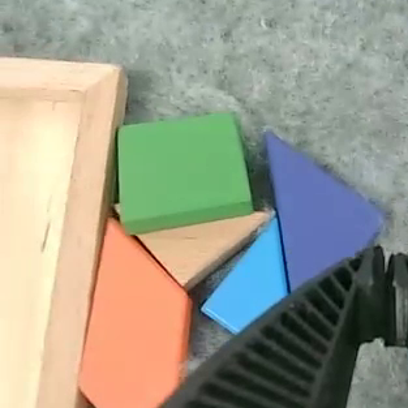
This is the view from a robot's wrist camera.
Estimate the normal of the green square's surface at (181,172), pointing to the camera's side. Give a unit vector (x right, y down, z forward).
[-0.10, -0.41, -0.91]
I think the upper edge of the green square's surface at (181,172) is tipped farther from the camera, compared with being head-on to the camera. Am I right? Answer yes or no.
yes
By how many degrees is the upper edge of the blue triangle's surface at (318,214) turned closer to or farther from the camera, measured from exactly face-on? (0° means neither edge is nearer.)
17 deg farther
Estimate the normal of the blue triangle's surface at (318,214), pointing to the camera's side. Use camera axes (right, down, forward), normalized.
[-0.12, -0.31, -0.94]
